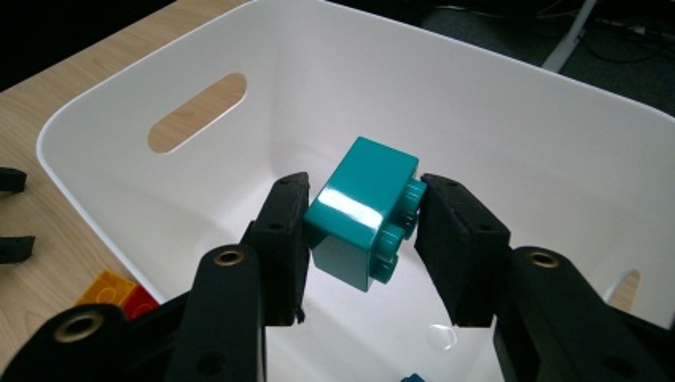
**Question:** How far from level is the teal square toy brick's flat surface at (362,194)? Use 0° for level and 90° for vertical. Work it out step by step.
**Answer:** Normal (right, down, forward): x=-0.06, y=-0.53, z=-0.84
Up: x=-0.06, y=-0.59, z=-0.80
Result: 4°

